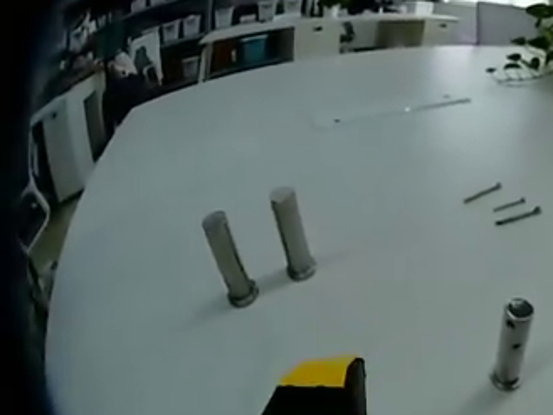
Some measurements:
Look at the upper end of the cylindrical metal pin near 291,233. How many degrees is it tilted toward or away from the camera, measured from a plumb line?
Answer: 1° away
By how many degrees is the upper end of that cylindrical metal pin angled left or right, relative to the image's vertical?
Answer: 16° left
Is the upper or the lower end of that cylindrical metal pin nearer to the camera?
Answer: upper
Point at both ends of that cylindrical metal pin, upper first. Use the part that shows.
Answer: 280,188 and 305,278
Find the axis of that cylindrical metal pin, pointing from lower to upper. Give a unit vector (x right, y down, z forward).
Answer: (-0.24, -0.84, -0.49)
